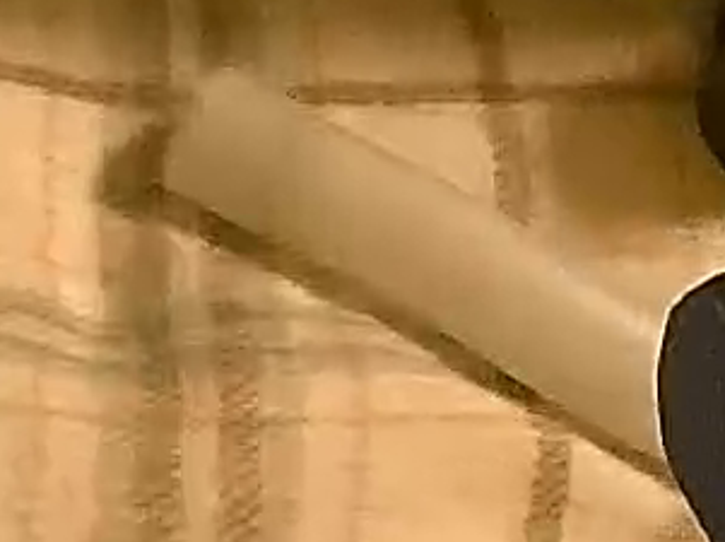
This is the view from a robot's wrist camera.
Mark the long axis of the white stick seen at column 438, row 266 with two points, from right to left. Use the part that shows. column 693, row 415 and column 183, row 111
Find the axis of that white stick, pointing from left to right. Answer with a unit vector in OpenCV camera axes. (0.85, 0.52, 0.01)
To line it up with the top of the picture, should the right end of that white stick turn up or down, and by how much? Turn it up by 31°
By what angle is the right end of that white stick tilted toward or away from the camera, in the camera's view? Away by 3°
